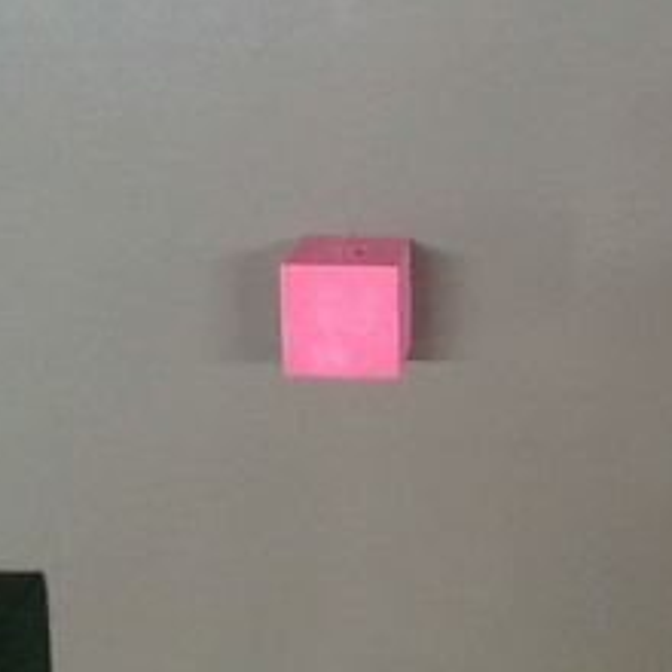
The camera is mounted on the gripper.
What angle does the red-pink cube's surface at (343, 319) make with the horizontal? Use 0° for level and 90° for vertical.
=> 4°.
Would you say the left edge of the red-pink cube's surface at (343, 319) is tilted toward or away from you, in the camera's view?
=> Away from me.
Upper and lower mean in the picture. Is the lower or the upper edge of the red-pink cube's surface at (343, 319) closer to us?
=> The upper edge.
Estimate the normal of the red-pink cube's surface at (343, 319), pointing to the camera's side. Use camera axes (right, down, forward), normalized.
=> (-0.22, 0.31, -0.93)
